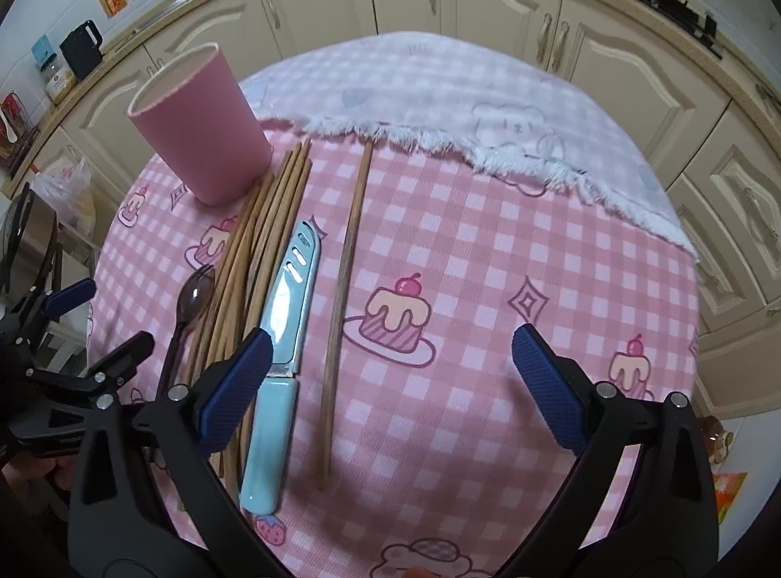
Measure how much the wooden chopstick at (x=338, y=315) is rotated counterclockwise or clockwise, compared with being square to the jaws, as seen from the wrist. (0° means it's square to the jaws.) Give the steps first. Ends: upper (x=368, y=139); lower (x=320, y=489)
Axis, lower to upper (right, down, forward): x=0.09, y=-0.95, z=0.29
Fingers: x=0.01, y=-0.40, z=0.92
Result: 6° CW
